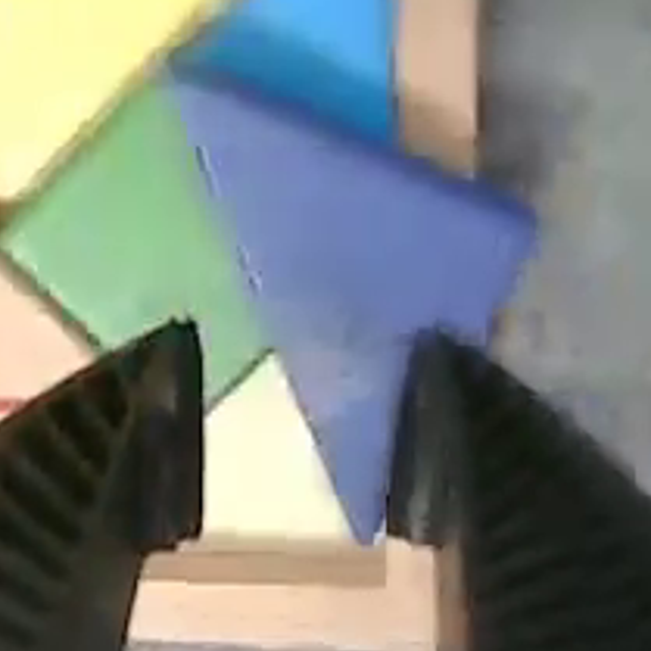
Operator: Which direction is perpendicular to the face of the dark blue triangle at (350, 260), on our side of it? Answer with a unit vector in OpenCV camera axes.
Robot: (-0.13, 0.36, -0.92)
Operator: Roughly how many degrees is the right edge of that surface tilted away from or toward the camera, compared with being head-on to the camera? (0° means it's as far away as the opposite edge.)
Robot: toward the camera by 7°
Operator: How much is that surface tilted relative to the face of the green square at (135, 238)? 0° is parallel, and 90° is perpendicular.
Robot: 2°
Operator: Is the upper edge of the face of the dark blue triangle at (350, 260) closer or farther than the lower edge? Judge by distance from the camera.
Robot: closer
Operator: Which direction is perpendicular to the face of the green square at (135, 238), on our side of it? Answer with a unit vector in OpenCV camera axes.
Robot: (-0.11, 0.34, -0.93)
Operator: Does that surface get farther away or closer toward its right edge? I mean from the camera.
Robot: closer
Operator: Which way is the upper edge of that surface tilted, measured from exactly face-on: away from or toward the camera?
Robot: toward the camera
